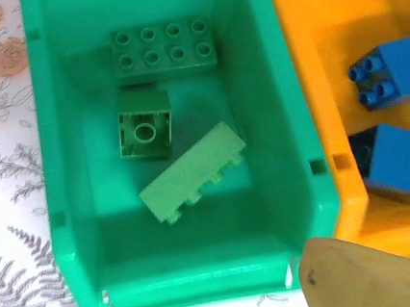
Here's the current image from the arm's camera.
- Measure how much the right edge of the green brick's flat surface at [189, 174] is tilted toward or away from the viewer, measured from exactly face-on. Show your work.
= Normal (right, down, forward): x=0.15, y=-0.16, z=-0.98
Result: 7° away from the viewer
